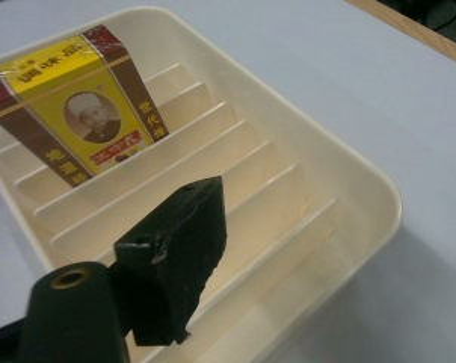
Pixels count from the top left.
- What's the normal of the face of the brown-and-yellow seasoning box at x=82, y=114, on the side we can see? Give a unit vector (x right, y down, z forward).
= [0.59, 0.70, -0.41]
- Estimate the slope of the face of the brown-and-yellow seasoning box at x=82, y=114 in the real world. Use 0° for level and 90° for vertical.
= 81°
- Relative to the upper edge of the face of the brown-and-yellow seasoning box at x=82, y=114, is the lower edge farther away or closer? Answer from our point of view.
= farther away
